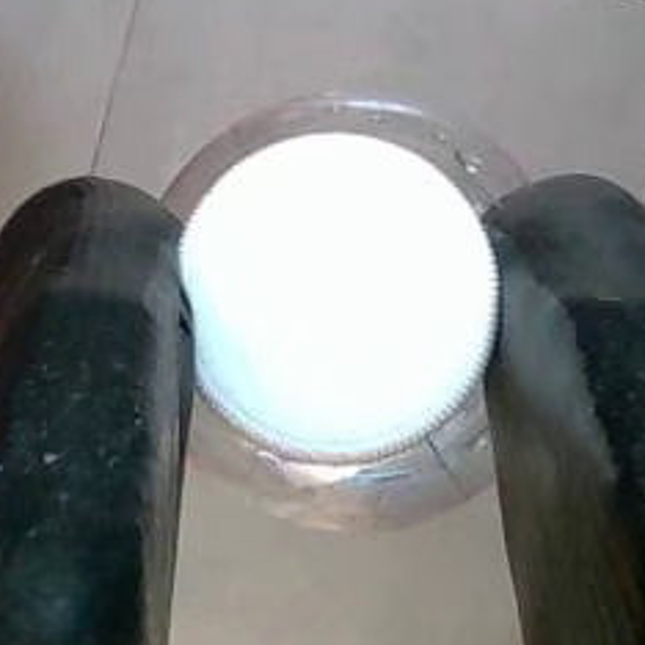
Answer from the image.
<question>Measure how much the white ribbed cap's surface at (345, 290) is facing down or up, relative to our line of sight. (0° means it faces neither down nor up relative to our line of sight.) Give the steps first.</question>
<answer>Normal (right, down, forward): [0.17, 0.04, -0.99]
Result: 1° down</answer>
